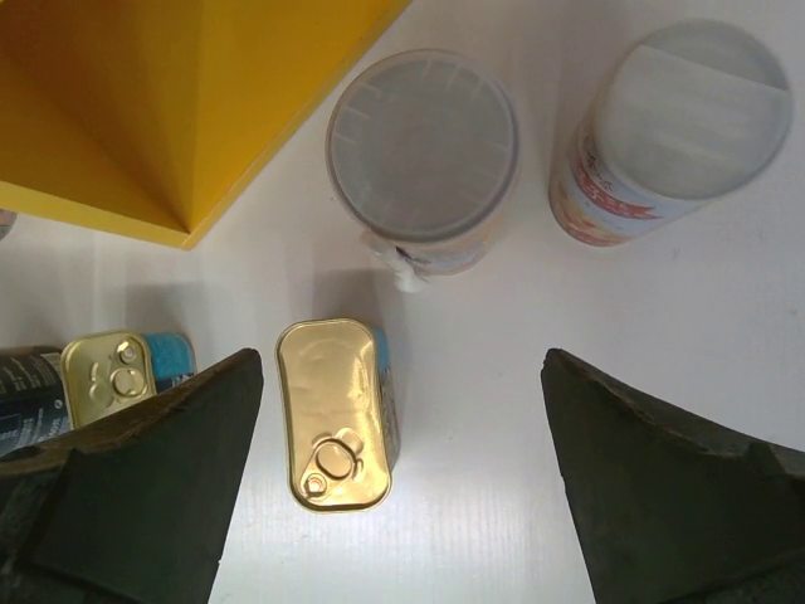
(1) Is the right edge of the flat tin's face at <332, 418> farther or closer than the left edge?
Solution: Closer.
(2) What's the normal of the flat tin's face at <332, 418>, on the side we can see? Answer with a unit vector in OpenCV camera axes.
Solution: [-0.14, -0.03, -0.99]
